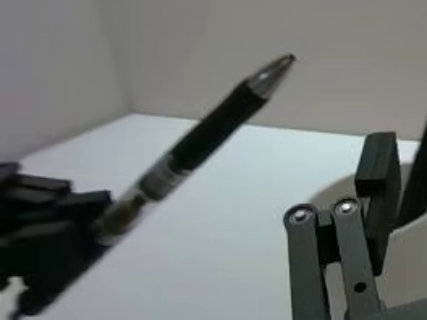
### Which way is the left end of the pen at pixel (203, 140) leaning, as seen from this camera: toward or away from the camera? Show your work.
Ends: left (96, 241); right (292, 55)
Axis, right to left (right, down, forward): x=-0.55, y=0.54, z=0.63
Result: away

